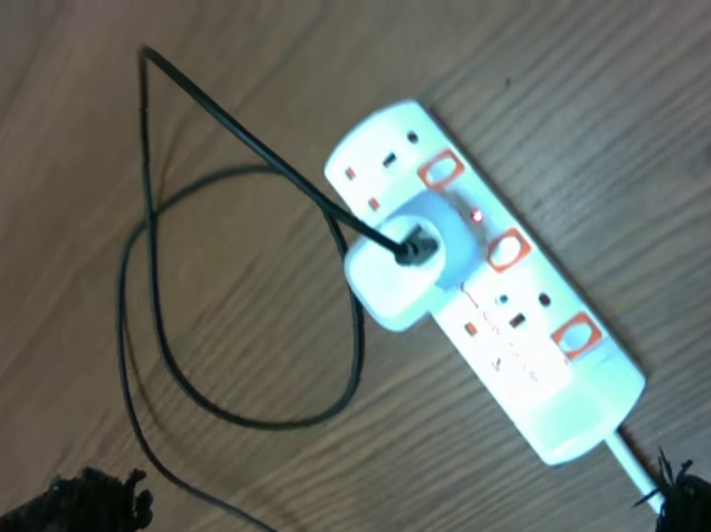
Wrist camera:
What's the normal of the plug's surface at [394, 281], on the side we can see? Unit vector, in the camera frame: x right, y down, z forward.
x=-0.49, y=0.05, z=-0.87
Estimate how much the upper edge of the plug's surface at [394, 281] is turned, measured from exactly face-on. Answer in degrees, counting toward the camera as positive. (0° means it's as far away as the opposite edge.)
5
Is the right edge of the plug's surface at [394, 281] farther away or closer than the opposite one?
closer
